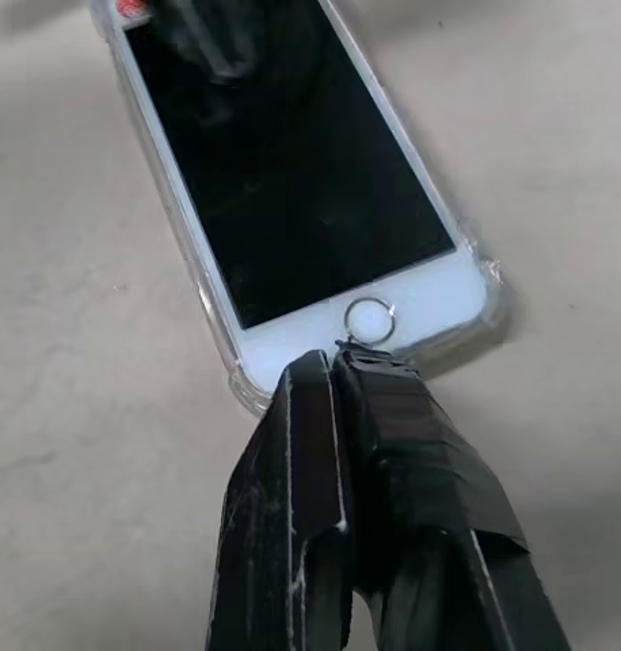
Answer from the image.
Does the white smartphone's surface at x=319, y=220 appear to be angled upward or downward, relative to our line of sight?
up
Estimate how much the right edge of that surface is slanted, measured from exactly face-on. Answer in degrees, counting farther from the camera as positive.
1
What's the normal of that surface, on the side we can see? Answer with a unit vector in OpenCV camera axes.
(0.00, -0.29, -0.96)
